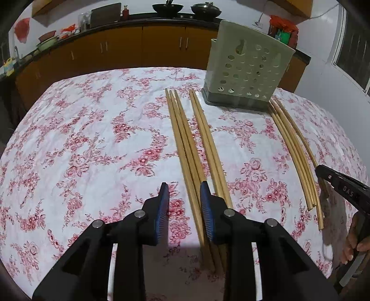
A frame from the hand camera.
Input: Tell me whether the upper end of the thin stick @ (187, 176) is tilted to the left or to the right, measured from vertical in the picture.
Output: To the left.
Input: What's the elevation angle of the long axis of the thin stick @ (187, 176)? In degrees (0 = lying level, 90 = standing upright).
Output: 0°.
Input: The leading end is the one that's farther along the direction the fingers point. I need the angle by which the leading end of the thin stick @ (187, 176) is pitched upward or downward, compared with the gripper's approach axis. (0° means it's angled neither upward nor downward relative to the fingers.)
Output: 38° upward.
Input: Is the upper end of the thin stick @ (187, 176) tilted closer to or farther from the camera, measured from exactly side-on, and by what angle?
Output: 39° farther from the camera.
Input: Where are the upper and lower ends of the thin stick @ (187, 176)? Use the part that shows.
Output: (166, 88) and (208, 262)
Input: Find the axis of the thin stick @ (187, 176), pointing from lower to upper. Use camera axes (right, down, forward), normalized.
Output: x=-0.21, y=-0.79, z=0.58
